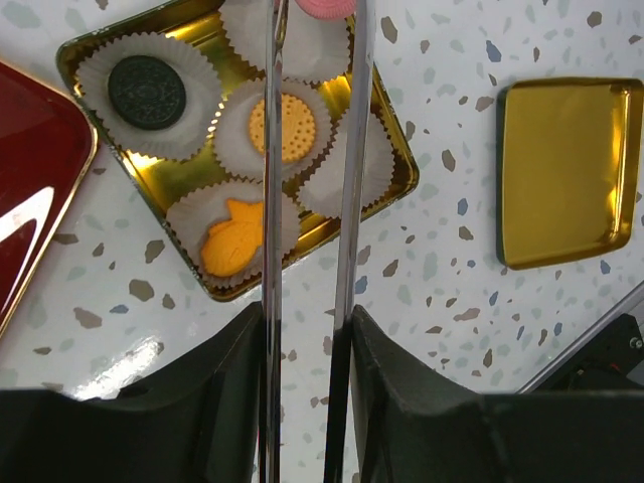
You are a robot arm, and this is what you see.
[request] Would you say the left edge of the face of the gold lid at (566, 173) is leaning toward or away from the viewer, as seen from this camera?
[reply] toward
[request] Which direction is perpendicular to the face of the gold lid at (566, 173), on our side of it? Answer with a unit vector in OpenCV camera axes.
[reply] (0.31, 0.16, -0.94)
